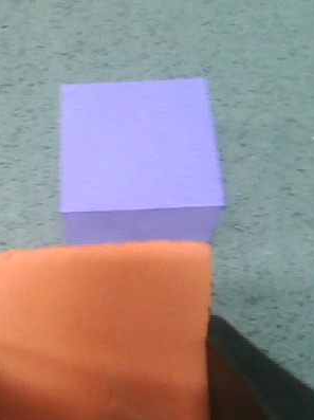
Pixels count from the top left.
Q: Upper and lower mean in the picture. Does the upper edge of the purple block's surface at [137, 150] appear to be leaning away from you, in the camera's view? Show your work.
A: Normal (right, down, forward): x=0.08, y=-0.48, z=-0.87
Result: yep
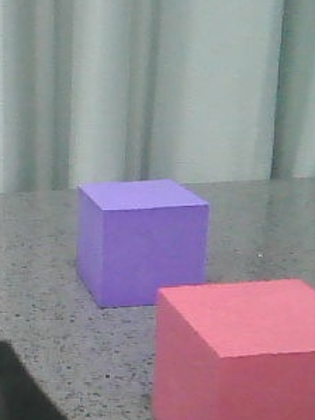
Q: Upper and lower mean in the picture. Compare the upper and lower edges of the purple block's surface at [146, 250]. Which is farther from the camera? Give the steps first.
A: Normal (right, down, forward): x=0.32, y=0.28, z=-0.90
Result: lower
